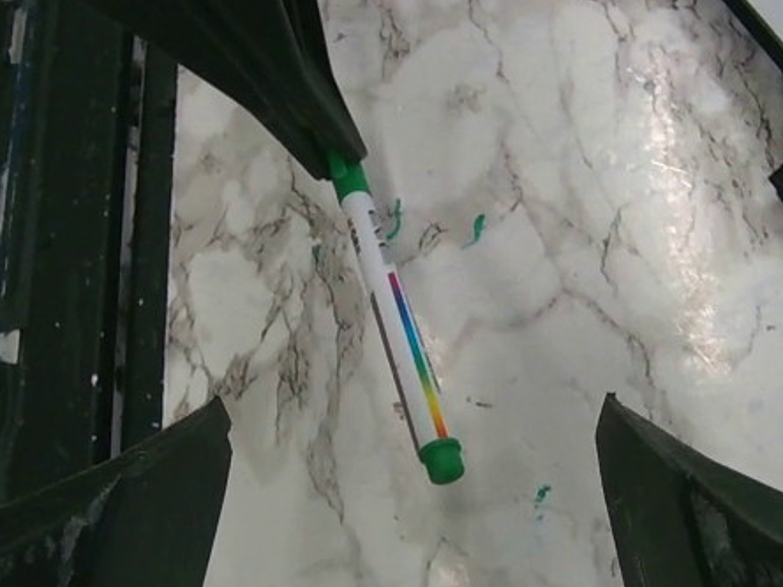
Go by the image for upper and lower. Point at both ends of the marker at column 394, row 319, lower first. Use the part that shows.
column 448, row 483 and column 338, row 151
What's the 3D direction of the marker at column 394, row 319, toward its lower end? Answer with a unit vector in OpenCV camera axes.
[0.25, 0.74, -0.63]
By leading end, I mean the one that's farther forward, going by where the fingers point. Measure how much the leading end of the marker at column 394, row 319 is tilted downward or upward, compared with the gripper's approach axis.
4 degrees up
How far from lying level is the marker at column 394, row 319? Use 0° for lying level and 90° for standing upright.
16 degrees
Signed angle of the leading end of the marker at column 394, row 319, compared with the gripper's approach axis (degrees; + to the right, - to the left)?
-16
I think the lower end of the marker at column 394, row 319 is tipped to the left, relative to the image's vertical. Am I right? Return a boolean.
False
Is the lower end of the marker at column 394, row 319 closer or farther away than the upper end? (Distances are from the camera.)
Closer
